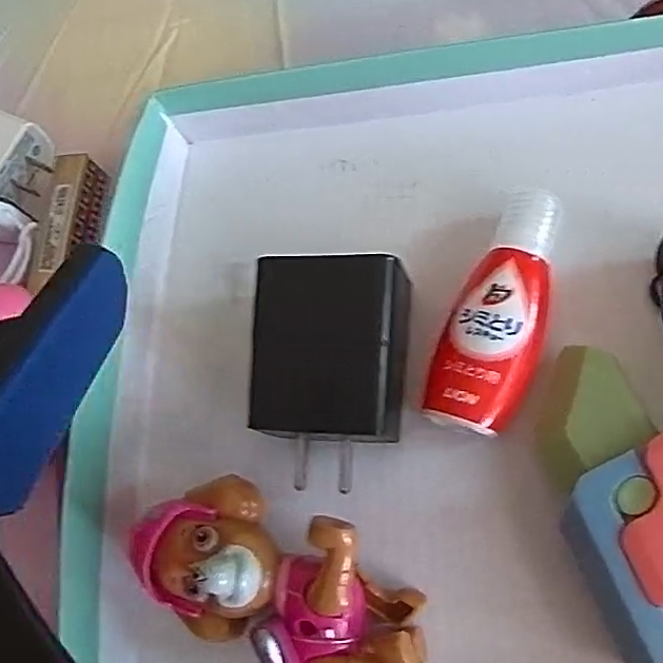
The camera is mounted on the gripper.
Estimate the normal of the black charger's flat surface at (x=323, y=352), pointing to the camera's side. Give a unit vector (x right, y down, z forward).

(-0.28, -0.19, -0.94)

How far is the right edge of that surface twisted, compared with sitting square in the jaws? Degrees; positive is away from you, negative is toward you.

-12

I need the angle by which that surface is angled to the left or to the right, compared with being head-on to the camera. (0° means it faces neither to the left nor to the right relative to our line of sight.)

to the left by 17 deg

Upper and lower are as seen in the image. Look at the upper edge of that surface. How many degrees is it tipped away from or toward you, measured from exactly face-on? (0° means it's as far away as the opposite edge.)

away from me by 10 deg

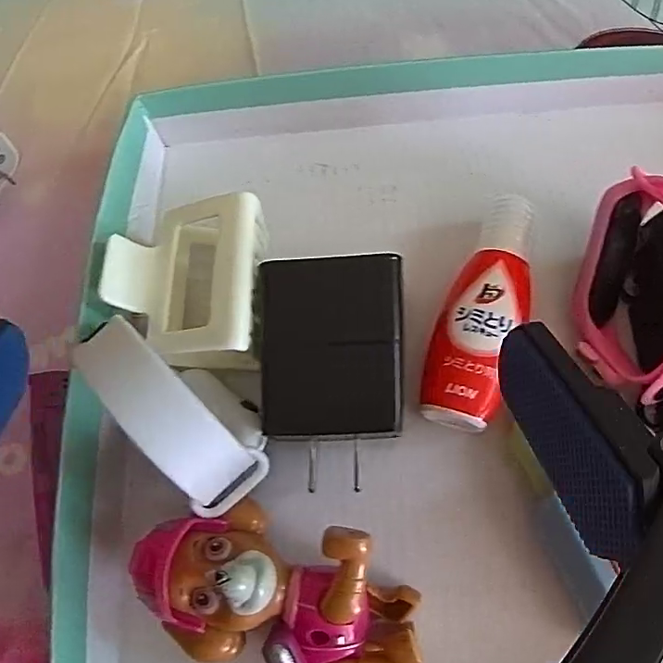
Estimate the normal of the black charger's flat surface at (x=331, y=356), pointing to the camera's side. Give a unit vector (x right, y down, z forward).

(-0.09, -0.19, -0.98)

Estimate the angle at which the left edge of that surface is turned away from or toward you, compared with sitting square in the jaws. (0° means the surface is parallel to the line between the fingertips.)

away from me by 12 deg

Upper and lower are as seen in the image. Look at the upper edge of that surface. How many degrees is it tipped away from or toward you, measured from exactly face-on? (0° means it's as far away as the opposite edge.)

away from me by 8 deg

